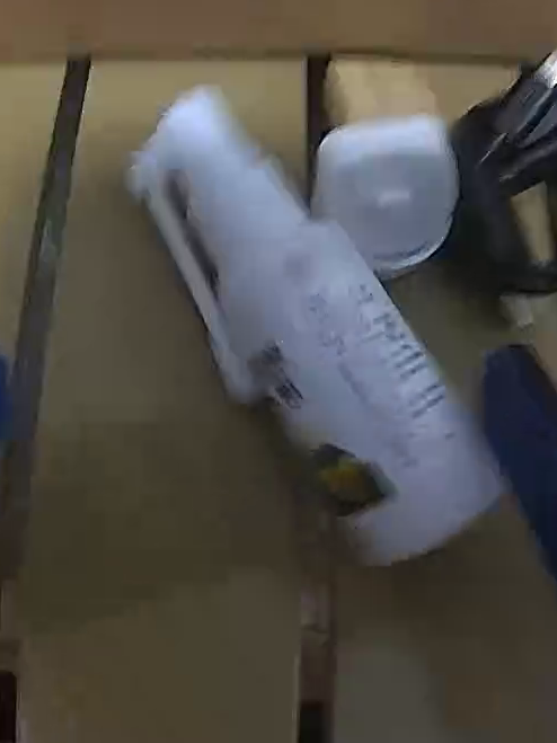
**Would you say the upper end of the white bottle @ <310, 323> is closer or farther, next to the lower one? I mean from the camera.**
Farther.

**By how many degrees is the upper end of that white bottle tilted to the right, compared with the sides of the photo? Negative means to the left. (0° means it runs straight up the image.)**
-36

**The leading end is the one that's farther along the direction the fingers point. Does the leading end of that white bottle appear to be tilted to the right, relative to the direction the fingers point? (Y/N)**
N

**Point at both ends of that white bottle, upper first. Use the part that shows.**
<156, 112> and <466, 530>

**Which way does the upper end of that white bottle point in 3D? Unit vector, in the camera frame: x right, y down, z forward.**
x=-0.56, y=-0.81, z=0.18

